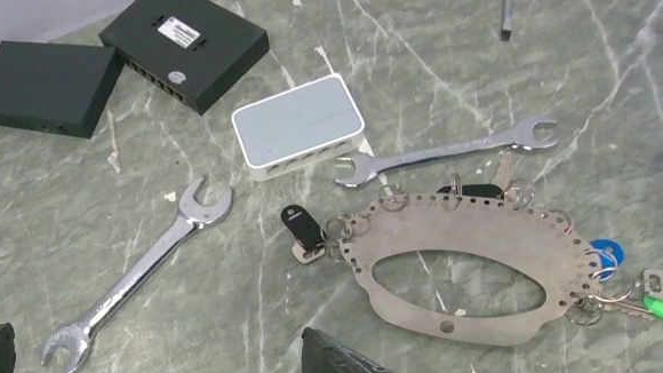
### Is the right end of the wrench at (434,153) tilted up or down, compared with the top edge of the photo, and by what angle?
up by 12 degrees

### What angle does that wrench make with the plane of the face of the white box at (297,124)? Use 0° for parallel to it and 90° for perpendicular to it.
0 degrees

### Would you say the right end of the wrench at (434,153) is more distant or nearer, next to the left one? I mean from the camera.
more distant

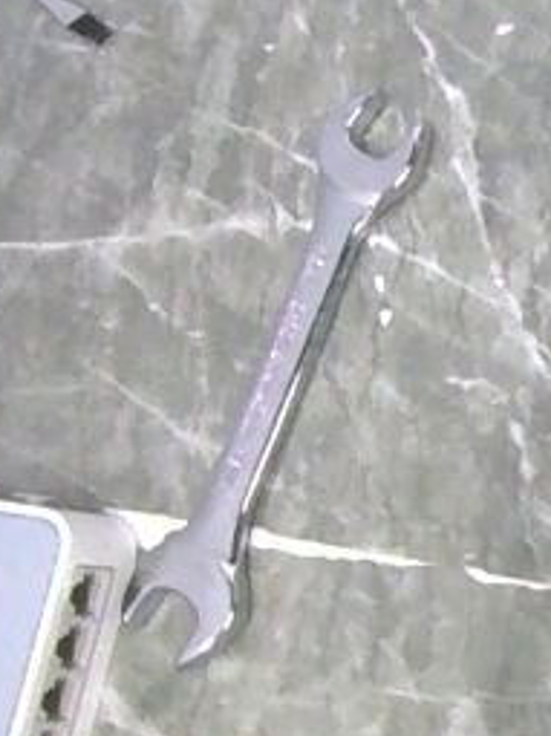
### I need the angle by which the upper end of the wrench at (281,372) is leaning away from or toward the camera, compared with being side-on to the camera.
toward the camera by 1 degree

